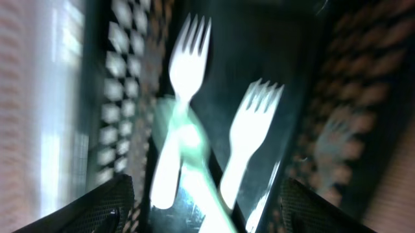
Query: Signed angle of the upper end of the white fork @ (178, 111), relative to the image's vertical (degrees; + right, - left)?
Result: 11
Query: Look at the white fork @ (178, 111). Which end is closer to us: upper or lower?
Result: the upper end
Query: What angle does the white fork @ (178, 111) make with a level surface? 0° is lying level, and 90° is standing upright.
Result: 2 deg
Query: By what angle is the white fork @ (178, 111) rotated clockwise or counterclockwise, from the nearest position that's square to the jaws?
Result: 13 deg clockwise
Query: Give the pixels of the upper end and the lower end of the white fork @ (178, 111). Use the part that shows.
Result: (197, 15) and (159, 208)
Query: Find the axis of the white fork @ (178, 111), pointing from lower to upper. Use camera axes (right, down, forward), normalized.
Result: [0.22, -0.94, -0.27]
